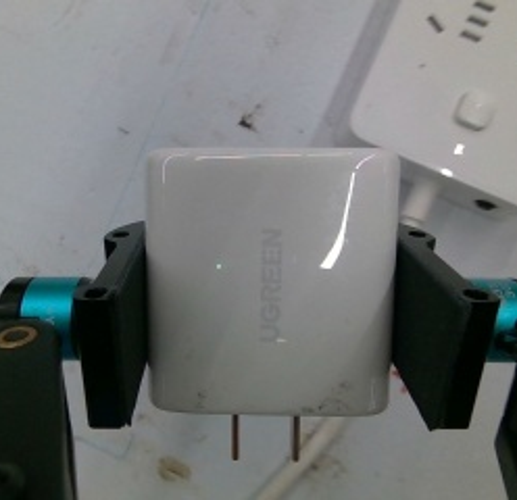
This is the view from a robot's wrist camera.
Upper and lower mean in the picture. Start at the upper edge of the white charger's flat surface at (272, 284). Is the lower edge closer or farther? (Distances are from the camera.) farther
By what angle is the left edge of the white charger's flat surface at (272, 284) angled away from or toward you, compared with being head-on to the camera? 2° toward
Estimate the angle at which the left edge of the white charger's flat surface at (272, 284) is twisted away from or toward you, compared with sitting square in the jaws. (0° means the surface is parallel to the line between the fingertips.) 4° away
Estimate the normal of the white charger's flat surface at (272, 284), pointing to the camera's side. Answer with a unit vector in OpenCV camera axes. x=0.01, y=0.09, z=-1.00
